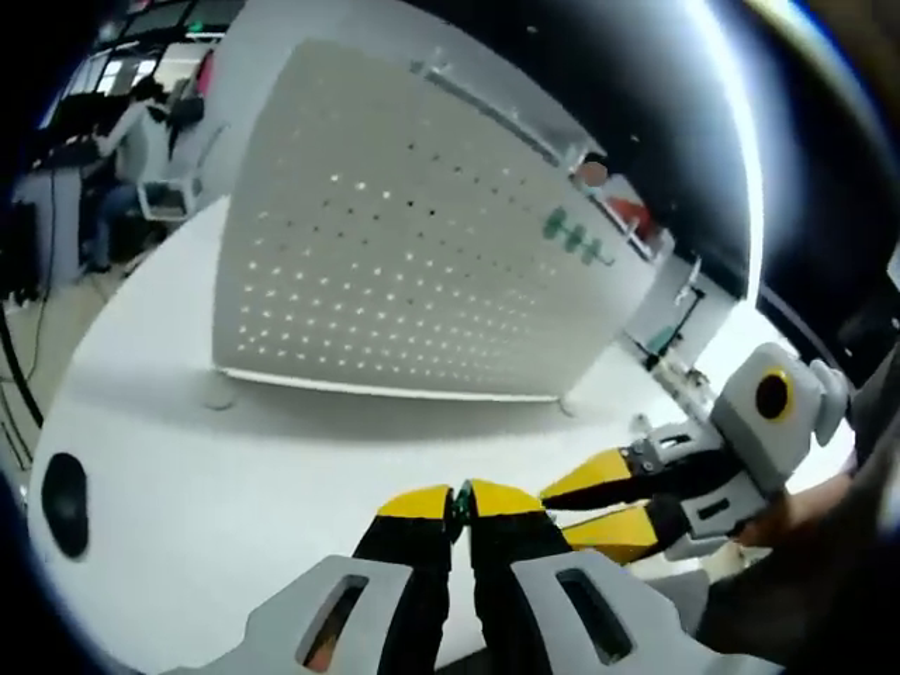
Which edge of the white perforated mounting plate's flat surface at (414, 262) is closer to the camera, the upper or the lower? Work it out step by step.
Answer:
Normal (right, down, forward): [0.38, 0.62, -0.69]
Result: The upper edge.
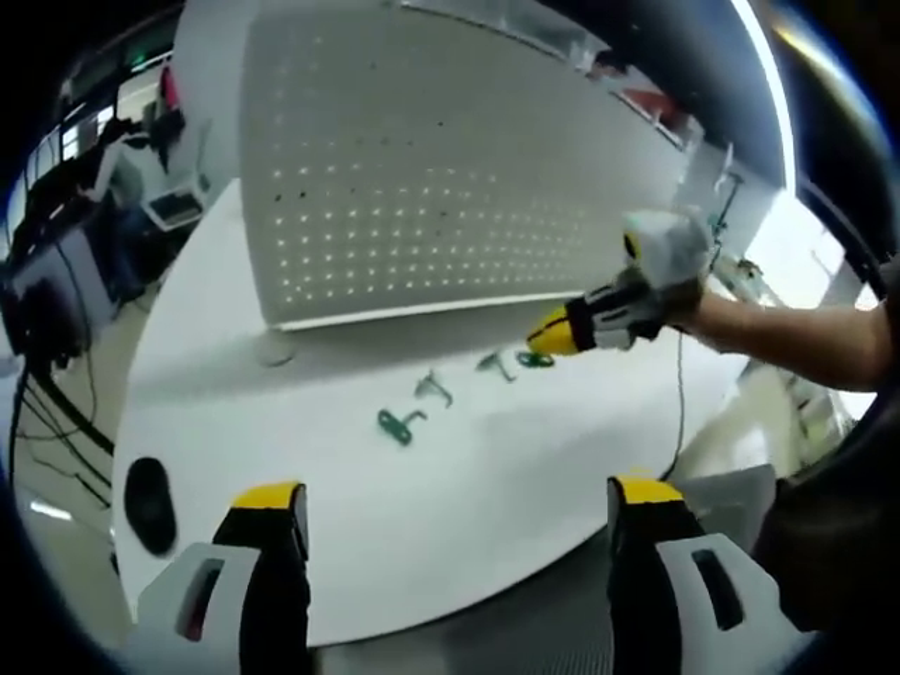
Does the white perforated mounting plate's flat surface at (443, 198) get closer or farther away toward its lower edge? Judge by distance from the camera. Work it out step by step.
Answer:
Normal (right, down, forward): [0.39, 0.71, -0.59]
Result: Farther away.
